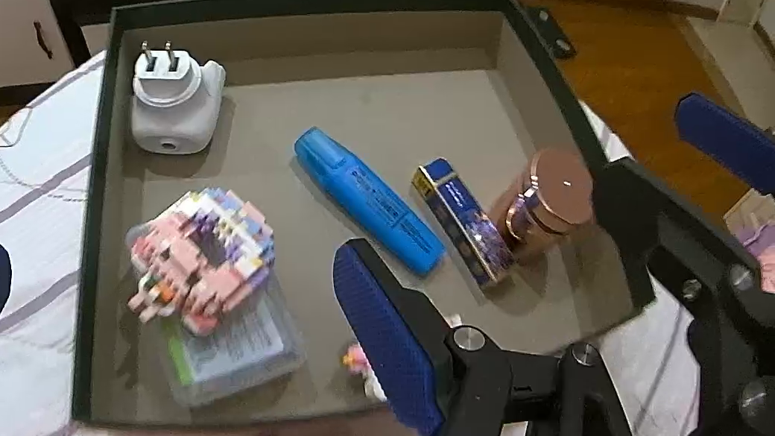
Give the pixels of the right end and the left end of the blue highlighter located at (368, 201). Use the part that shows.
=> (436, 266) and (298, 138)
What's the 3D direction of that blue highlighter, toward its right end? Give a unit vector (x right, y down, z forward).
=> [0.74, 0.67, -0.05]
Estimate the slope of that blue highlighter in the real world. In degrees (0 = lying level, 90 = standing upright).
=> 3 degrees.
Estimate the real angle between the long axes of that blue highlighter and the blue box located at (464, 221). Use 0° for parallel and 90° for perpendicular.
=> 17 degrees.
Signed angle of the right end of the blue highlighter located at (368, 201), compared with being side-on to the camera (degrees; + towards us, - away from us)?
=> 6
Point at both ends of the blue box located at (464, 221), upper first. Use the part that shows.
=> (424, 161) and (501, 281)
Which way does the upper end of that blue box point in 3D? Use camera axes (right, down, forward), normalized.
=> [-0.53, -0.82, 0.22]
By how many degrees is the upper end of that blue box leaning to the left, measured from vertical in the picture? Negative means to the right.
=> 33
